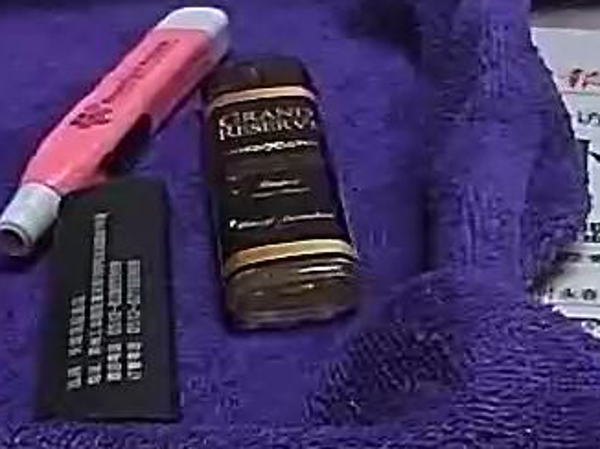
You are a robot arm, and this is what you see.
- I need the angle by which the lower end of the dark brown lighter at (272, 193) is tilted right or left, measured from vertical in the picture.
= Right by 8°
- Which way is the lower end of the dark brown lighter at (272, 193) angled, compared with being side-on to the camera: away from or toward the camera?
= Toward the camera
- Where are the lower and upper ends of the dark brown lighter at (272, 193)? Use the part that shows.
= (291, 326) and (254, 60)
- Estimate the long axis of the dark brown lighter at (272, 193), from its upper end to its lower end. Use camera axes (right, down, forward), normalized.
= [0.10, 0.58, -0.81]
